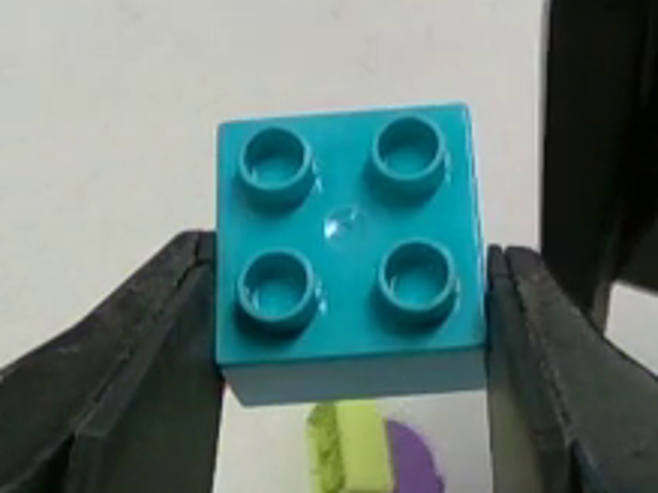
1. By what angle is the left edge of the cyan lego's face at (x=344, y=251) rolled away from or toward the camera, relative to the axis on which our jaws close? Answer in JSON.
{"direction": "away", "degrees": 3}
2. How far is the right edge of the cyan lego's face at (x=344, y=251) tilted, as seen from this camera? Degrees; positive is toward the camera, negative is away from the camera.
6
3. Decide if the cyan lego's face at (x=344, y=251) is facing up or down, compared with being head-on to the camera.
Up.
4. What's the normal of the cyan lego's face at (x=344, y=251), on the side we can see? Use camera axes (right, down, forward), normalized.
(-0.11, -0.40, -0.91)
